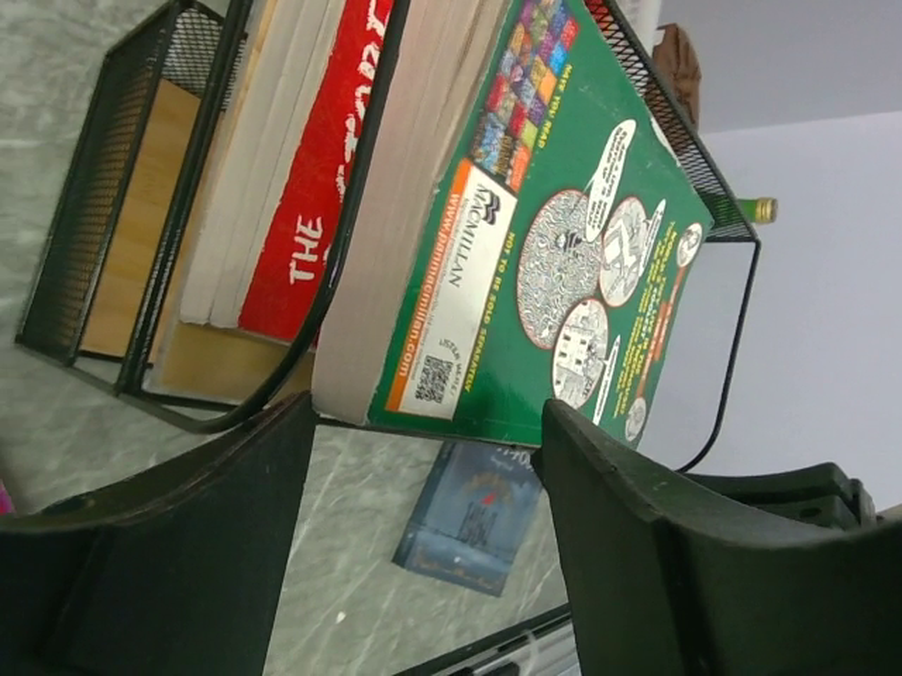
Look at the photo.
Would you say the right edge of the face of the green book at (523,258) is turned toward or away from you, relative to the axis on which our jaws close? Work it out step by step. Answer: Normal (right, down, forward): x=0.74, y=0.23, z=-0.63
Line between the fingertips: x=1.00, y=0.01, z=0.00
Result: away
